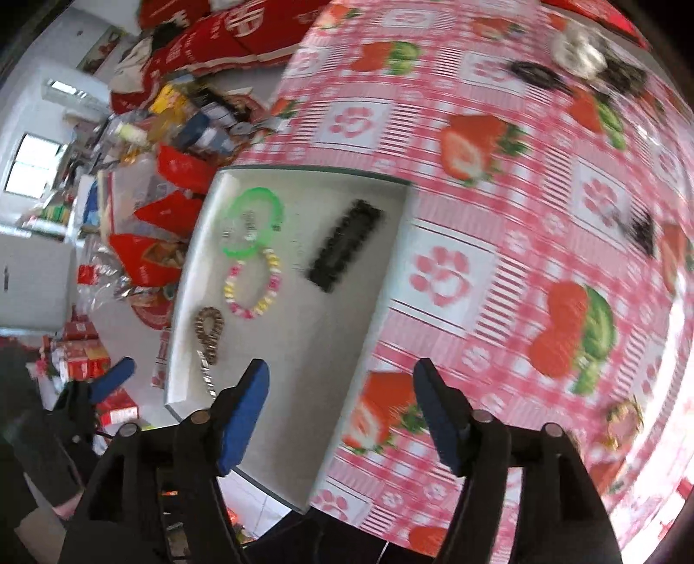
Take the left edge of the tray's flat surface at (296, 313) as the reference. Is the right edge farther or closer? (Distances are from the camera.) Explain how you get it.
Normal (right, down, forward): [-0.33, -0.11, -0.94]
Result: Closer.

